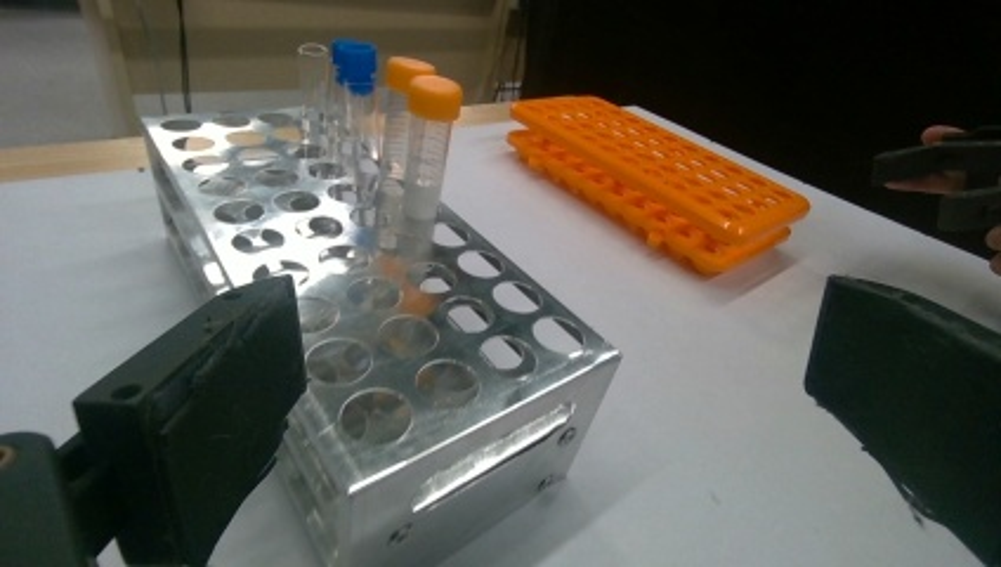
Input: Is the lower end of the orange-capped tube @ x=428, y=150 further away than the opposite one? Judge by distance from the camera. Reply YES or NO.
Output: YES
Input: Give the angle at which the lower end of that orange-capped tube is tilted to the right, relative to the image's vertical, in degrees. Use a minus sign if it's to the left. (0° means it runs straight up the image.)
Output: -9
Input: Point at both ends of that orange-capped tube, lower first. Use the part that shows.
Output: x=417, y=219 and x=439, y=76
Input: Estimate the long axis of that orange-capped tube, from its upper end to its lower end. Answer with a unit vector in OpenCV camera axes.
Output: (-0.22, 0.73, 0.64)
